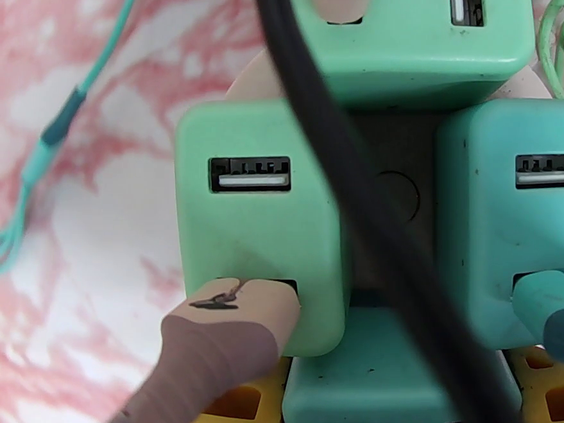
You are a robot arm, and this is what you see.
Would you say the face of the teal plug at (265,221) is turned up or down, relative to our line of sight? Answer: down
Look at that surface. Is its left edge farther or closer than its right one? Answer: farther
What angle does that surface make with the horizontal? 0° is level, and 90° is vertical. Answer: 5 degrees
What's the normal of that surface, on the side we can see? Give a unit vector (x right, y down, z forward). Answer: (-0.19, 0.13, -0.97)
